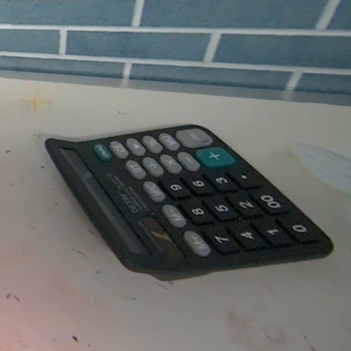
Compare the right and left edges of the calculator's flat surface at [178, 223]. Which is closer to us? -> Left
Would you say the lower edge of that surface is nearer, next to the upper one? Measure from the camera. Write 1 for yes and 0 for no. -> 1
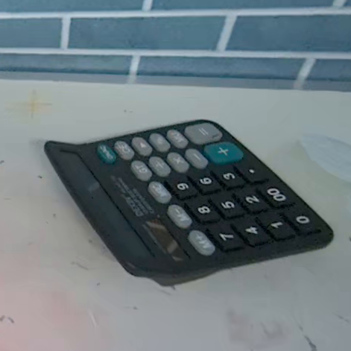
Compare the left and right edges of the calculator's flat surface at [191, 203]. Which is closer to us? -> Left
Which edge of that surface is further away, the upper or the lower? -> Upper
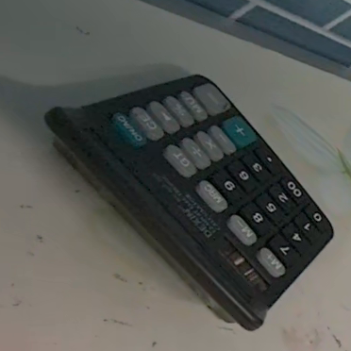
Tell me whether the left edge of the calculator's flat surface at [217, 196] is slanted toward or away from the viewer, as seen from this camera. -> Toward
